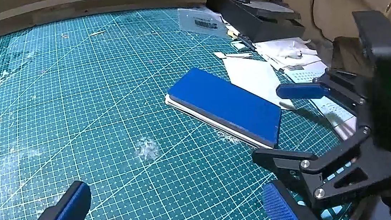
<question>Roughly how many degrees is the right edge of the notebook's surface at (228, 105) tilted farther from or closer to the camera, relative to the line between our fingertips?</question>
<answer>8 degrees farther</answer>
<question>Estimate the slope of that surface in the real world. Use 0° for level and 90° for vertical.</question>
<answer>2 degrees</answer>
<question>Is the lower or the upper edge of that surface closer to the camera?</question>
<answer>lower</answer>
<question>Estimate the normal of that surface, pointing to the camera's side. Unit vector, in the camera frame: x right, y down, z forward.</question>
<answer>x=0.21, y=-0.71, z=-0.67</answer>
